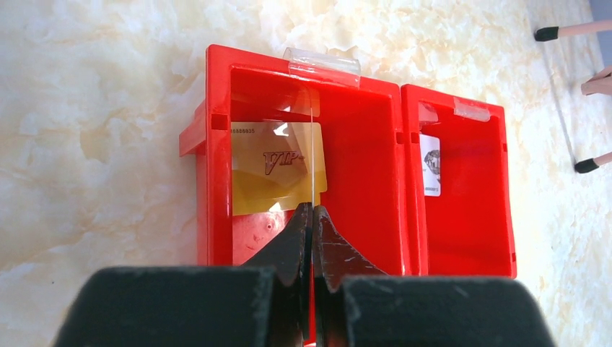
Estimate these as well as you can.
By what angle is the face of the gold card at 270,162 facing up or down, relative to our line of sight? down by 2 degrees
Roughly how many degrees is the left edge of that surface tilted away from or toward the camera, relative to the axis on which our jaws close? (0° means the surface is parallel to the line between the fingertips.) toward the camera by 16 degrees
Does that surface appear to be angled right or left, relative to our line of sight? right
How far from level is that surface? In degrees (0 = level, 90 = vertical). 16 degrees
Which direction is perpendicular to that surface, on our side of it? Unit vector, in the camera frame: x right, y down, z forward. x=0.27, y=0.06, z=-0.96
